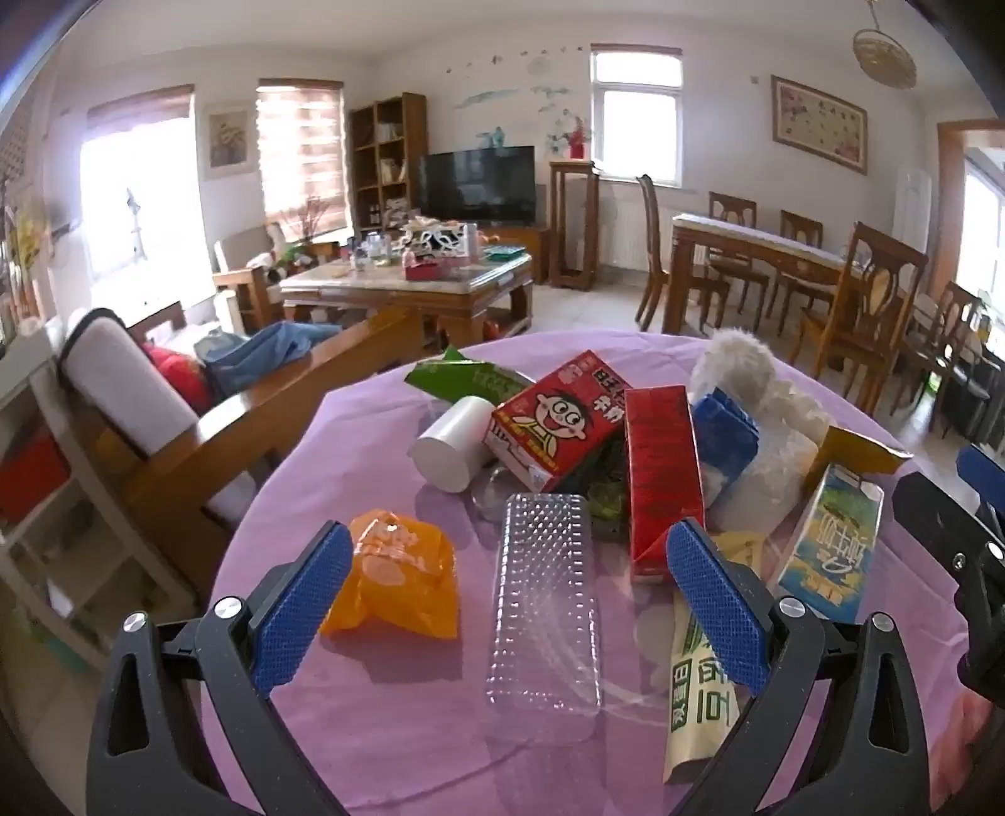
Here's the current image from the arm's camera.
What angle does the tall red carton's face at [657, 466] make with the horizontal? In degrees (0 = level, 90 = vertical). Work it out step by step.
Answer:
Normal (right, down, forward): [-0.30, -0.59, -0.75]
Up: [-0.04, -0.83, -0.56]
Result: 23°
